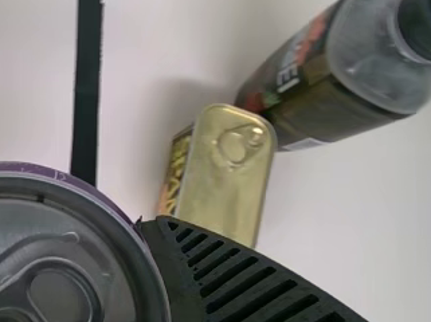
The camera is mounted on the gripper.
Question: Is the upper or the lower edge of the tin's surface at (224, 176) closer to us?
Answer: The lower edge.

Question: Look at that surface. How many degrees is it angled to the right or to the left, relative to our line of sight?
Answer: To the right by 23 deg.

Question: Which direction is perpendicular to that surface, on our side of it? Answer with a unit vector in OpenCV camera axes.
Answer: x=0.37, y=-0.21, z=-0.91

